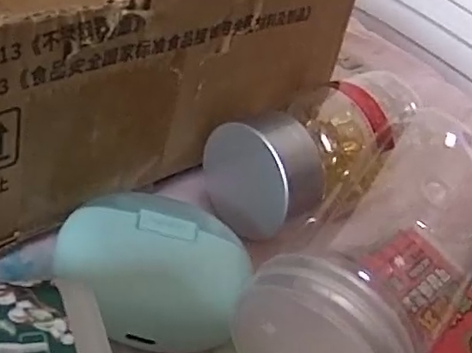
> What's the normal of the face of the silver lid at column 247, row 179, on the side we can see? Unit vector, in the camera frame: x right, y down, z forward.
(-0.66, 0.26, -0.70)
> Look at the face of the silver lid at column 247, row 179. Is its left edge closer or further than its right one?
Further
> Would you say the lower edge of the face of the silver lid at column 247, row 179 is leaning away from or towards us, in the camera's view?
Away
